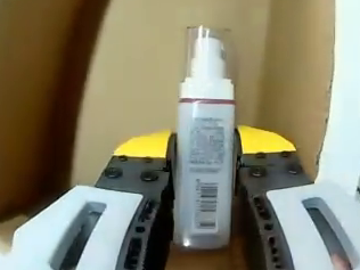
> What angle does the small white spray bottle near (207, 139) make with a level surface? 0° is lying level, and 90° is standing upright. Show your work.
Ends: upper (209, 26); lower (203, 248)
Axis, lower to upper (right, down, forward): x=0.06, y=-0.99, z=0.14
Up: x=0.04, y=0.17, z=-0.98
Result: 18 deg
